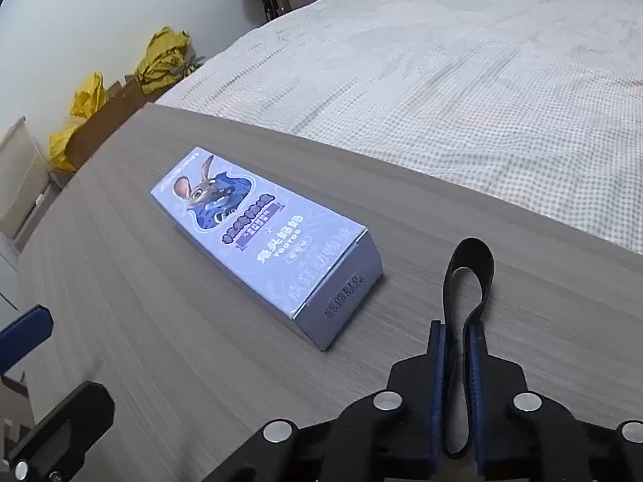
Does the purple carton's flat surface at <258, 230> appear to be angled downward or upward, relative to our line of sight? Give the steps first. Normal (right, down, forward): x=-0.34, y=-0.59, z=-0.73
Result: upward
